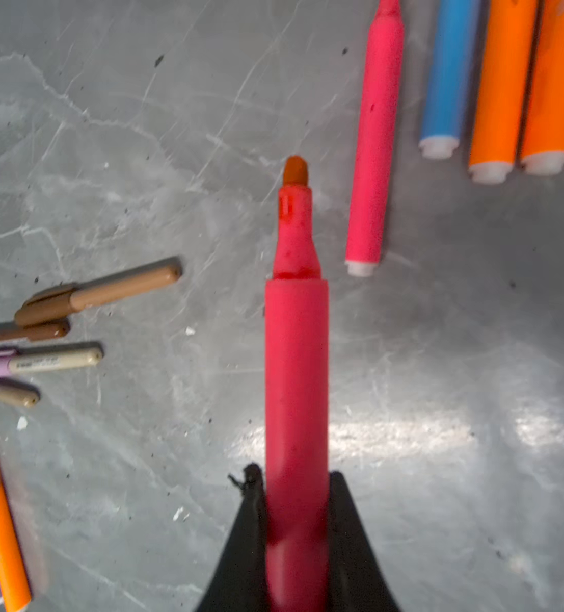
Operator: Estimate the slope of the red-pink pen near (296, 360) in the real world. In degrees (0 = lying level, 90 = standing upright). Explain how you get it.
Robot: Ends: upper (293, 156); lower (301, 611)
Axis, lower to upper (right, down, forward): (-0.02, -1.00, -0.03)
Up: (-0.36, 0.14, -0.92)
Result: 6 degrees
